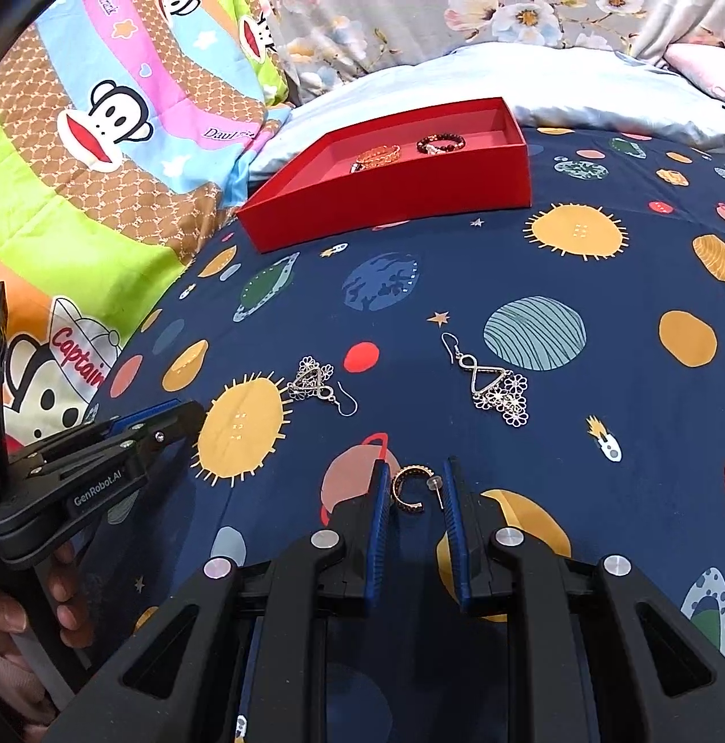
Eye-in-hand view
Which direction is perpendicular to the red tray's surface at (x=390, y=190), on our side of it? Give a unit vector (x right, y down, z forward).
[-0.21, 0.82, -0.54]

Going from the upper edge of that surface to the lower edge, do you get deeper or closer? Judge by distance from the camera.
Deeper.

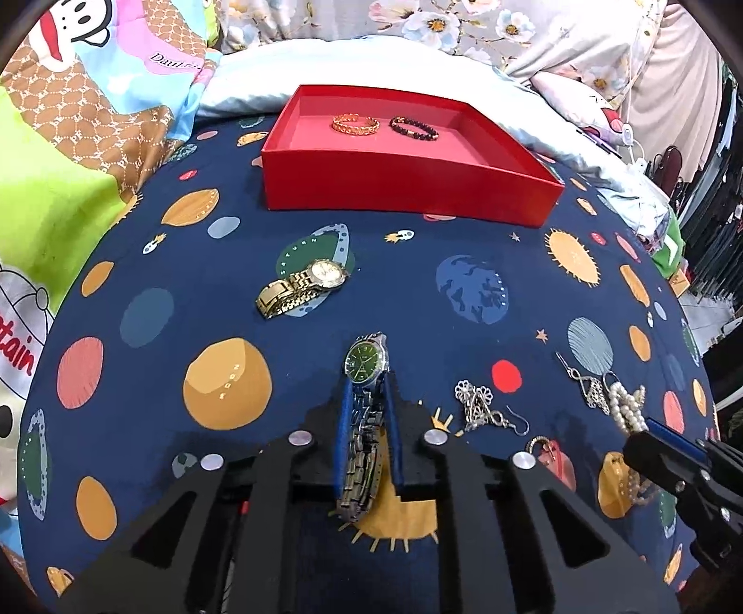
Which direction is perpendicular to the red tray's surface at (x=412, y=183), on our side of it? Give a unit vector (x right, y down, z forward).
[0.10, 0.83, -0.55]

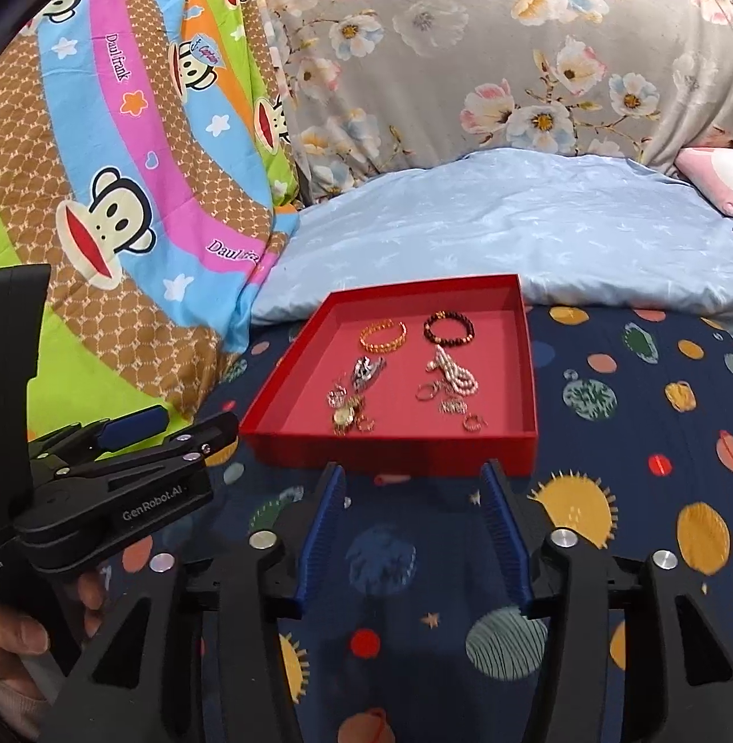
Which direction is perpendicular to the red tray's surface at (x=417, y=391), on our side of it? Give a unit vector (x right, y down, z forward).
[-0.28, -0.75, -0.60]

